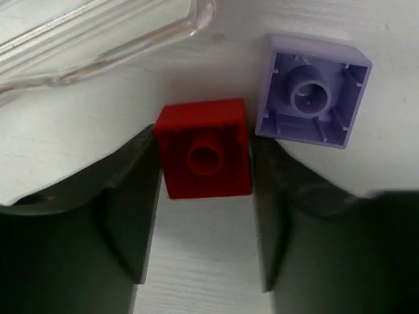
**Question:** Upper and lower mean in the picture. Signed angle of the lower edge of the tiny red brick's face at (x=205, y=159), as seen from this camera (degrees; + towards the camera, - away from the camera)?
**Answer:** -29

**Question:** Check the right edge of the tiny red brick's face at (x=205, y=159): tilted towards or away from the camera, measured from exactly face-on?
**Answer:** Towards the camera.

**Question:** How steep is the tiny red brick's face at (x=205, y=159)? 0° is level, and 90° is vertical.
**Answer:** 4°.

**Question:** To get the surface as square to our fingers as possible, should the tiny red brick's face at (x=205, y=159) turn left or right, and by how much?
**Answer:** Turn it right by 6°.

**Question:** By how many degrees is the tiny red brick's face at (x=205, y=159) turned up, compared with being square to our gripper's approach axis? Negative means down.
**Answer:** 32

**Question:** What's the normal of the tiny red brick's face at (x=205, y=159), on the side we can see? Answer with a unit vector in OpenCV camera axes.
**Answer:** [-0.12, 0.47, -0.87]

